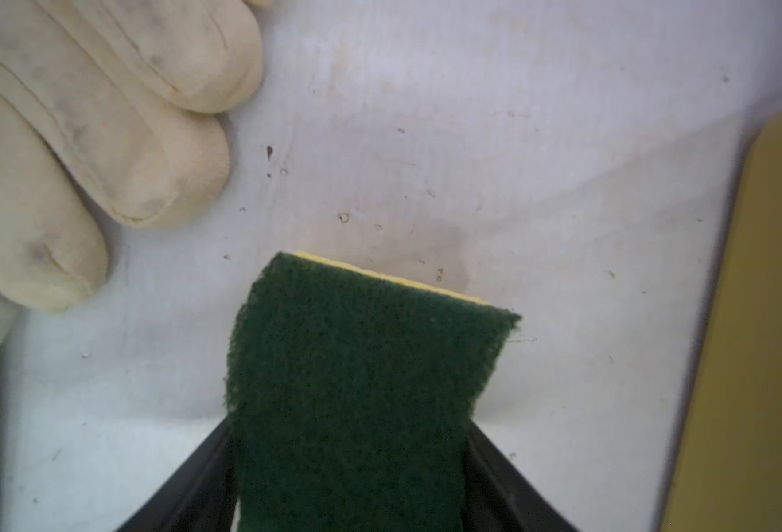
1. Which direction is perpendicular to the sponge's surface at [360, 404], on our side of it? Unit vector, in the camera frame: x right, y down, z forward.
(0.13, 0.02, -0.99)
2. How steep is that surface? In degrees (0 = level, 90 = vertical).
6°
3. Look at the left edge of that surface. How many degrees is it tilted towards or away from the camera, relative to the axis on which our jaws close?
0°
